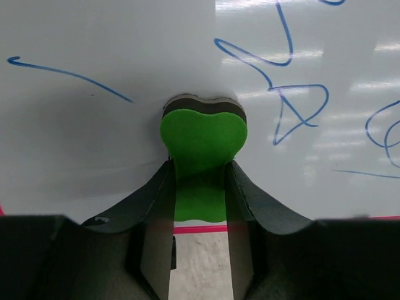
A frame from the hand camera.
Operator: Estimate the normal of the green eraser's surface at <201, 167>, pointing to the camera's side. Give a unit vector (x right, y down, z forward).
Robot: (0.04, 0.54, -0.84)
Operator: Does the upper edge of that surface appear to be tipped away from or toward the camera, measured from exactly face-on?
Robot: toward
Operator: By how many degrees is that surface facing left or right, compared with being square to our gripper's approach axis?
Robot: right by 3°
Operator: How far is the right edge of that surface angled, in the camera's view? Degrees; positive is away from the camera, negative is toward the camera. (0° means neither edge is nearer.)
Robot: 3
